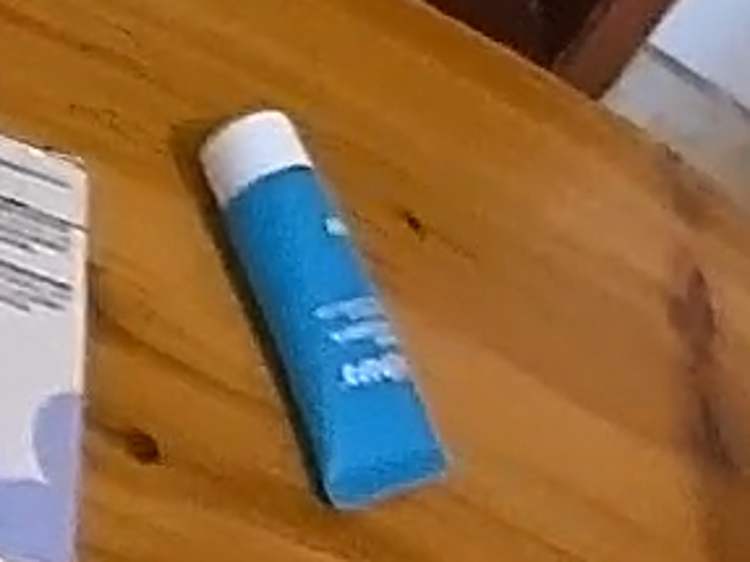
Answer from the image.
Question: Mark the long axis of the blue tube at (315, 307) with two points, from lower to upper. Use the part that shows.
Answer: (385, 500) and (234, 118)

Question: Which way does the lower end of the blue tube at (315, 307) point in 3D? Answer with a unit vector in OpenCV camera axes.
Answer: [0.40, 0.89, -0.21]

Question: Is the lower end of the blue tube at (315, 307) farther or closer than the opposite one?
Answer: closer

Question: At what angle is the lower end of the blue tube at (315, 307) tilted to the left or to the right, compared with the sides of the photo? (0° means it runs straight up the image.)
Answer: to the right by 22°

